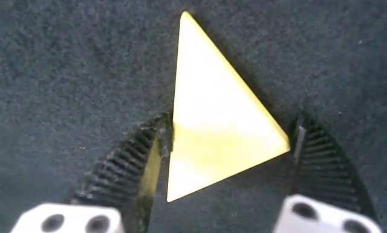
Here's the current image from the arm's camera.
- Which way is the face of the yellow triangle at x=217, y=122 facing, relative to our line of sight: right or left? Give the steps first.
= Normal (right, down, forward): (-0.20, 0.57, -0.80)
Result: Left
